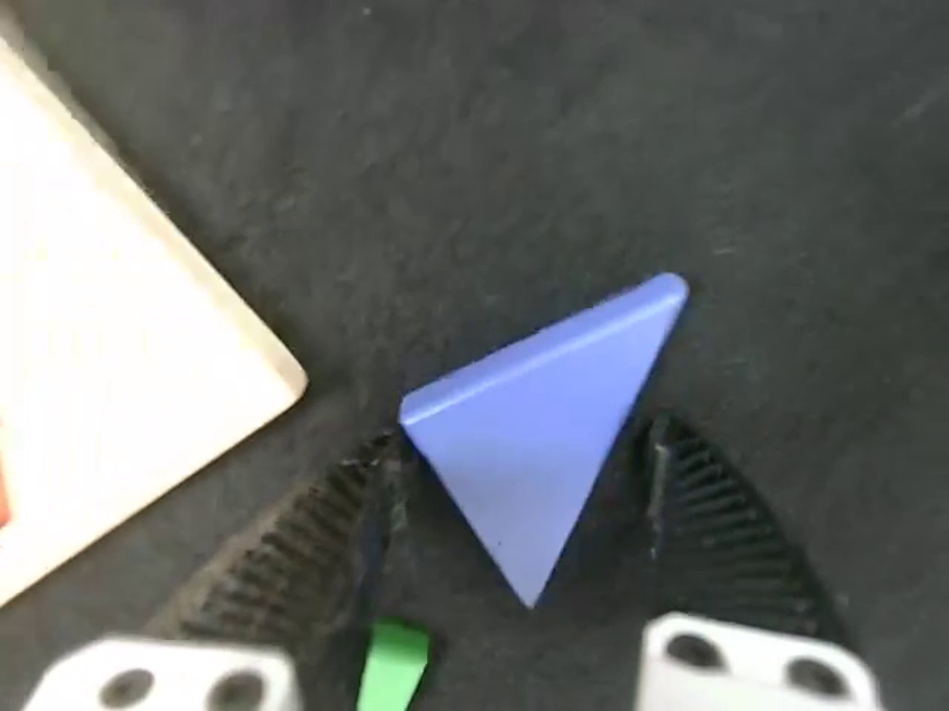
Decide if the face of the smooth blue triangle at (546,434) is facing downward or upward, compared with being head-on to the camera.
Downward.
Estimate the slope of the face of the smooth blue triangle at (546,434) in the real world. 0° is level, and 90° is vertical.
1°.
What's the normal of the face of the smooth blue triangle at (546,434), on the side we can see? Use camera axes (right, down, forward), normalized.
[0.04, 0.47, -0.88]
